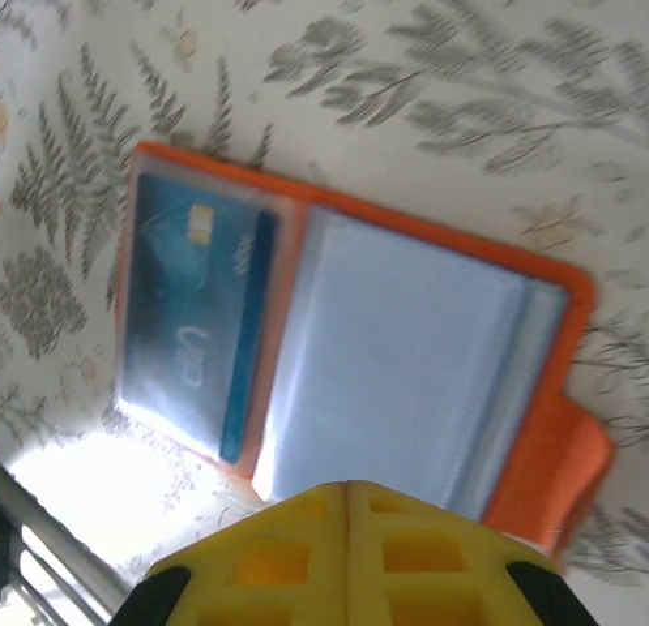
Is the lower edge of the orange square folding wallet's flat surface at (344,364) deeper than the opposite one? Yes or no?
Yes.
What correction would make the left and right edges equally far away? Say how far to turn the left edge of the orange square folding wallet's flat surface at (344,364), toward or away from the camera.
Turn it 27 degrees toward the camera.
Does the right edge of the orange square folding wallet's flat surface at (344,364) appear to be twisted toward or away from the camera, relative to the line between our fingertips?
Toward.
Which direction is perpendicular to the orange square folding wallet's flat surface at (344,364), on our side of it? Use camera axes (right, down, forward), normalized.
[-0.46, 0.20, -0.86]
